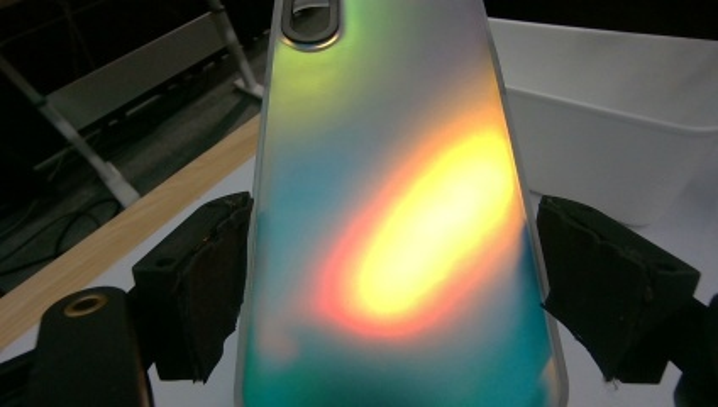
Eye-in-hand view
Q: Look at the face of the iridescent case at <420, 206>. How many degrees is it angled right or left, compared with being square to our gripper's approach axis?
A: 5 deg left
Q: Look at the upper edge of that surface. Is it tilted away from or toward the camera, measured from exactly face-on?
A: away
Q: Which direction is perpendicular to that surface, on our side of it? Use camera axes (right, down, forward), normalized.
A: (-0.07, -0.25, -0.97)
